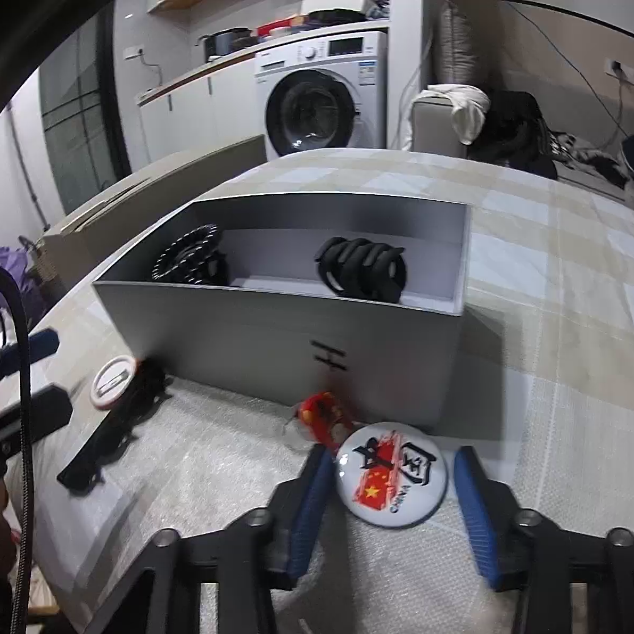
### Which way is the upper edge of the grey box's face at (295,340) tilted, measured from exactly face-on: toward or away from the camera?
Toward.

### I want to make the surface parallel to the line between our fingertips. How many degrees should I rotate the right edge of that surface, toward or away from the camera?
Turn it away from the camera by 13 degrees.

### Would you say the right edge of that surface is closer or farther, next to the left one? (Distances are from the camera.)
Closer.

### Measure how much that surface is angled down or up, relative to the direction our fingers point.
Down by 34 degrees.

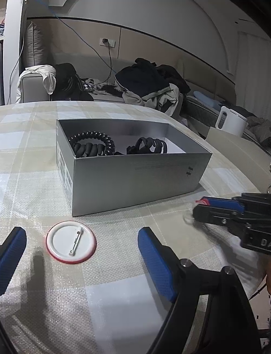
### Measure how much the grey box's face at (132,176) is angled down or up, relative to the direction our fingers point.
Down by 25 degrees.

